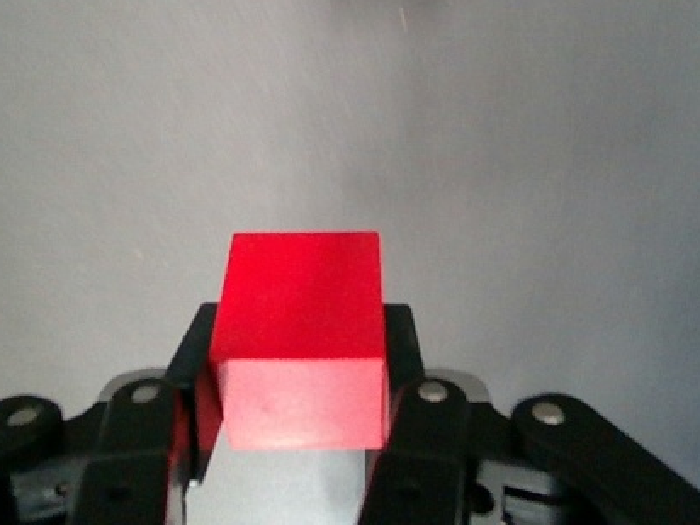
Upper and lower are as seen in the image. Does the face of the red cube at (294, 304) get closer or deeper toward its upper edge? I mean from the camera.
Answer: deeper
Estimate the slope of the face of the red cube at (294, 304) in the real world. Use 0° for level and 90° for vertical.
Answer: 89 degrees
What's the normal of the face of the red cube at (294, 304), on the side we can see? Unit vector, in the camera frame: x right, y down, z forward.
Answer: [0.00, -0.70, -0.71]
